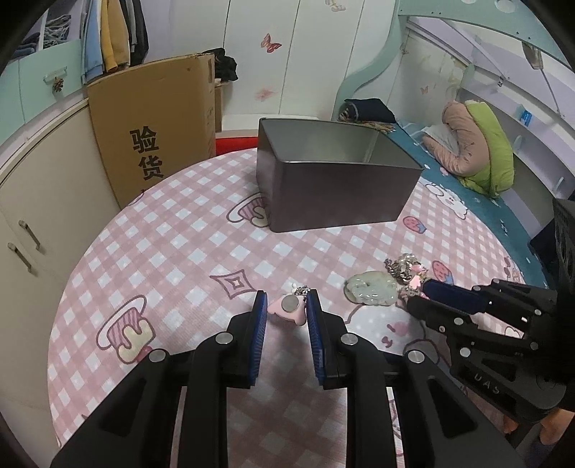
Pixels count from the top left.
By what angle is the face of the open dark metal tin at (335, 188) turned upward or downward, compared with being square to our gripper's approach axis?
36 degrees down
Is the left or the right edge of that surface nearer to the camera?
left
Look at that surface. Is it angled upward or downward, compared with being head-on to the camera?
down
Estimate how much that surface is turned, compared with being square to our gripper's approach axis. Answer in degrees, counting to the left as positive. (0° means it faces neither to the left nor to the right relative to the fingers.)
-17
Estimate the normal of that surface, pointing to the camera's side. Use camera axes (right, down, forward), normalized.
(0.24, 0.74, -0.63)
